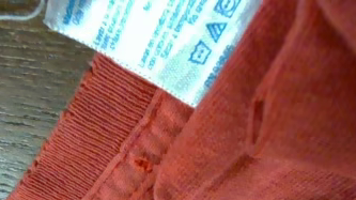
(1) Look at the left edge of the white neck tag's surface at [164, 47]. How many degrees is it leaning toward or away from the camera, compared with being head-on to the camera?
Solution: 13° away from the camera.
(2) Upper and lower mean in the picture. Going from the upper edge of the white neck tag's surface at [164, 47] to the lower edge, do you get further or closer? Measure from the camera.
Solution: Further.
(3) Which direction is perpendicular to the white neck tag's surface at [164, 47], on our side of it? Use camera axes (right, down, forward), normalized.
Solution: x=-0.19, y=0.27, z=-0.95
